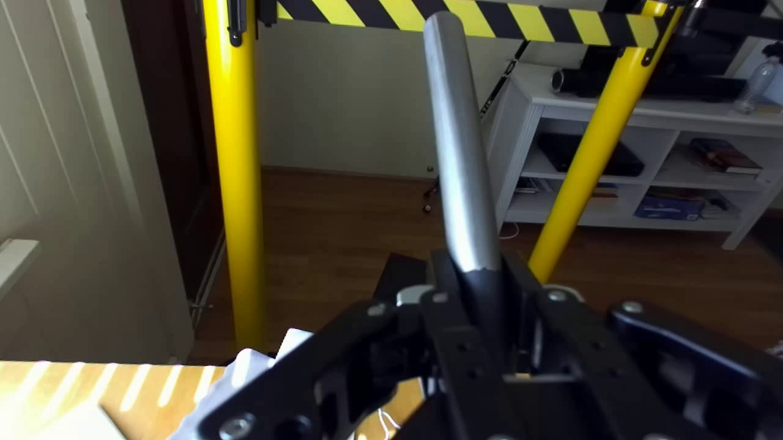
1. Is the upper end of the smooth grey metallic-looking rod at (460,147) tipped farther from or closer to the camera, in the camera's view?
farther
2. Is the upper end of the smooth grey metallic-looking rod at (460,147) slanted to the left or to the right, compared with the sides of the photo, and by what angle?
left by 8°
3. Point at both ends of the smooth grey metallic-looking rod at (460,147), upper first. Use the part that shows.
(442,11) and (477,272)
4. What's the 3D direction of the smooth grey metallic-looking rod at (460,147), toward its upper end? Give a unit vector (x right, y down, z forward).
(-0.08, -0.95, 0.30)
